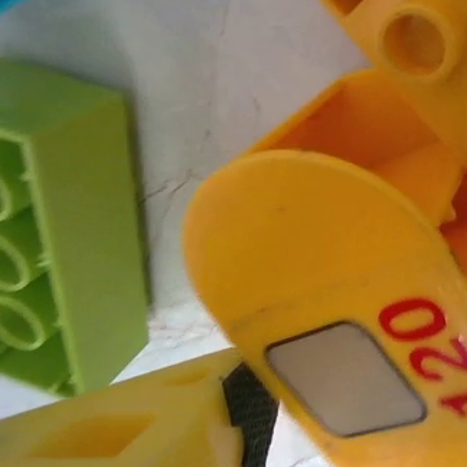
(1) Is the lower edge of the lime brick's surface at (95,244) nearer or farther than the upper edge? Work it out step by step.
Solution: Normal (right, down, forward): (0.87, 0.29, -0.39)
Result: farther
